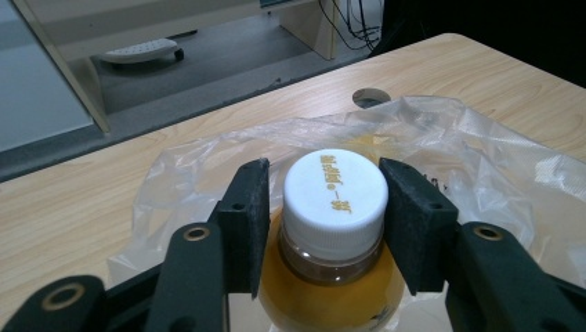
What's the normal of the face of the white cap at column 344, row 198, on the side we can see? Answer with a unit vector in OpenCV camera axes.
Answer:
(0.05, -0.71, -0.70)
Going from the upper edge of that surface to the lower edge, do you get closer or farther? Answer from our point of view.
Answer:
Closer
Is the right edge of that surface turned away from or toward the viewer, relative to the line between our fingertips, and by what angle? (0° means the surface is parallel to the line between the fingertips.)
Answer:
3 degrees away
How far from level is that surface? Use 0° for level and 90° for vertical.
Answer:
6 degrees
